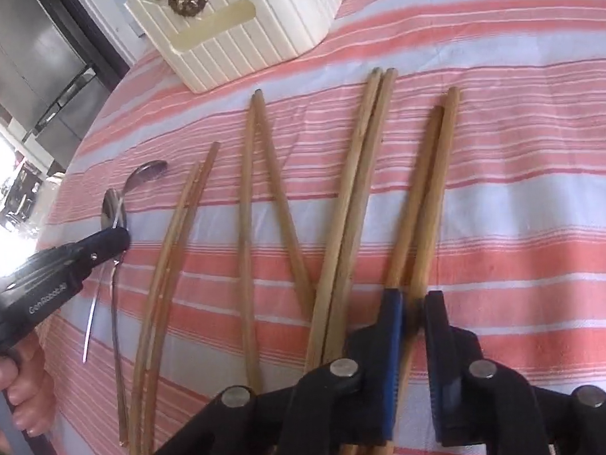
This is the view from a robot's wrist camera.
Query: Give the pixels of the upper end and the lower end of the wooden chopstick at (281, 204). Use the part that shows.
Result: (258, 90) and (314, 317)
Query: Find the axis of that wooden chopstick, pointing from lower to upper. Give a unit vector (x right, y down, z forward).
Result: [-0.24, -0.77, 0.59]
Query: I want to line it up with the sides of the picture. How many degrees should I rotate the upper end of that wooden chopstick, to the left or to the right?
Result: Turn it 14° right
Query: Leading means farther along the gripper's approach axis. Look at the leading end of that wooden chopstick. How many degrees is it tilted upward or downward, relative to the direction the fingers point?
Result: 39° up
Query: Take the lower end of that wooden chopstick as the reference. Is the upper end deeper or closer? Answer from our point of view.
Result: Deeper
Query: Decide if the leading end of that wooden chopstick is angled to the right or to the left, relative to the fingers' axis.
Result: Left
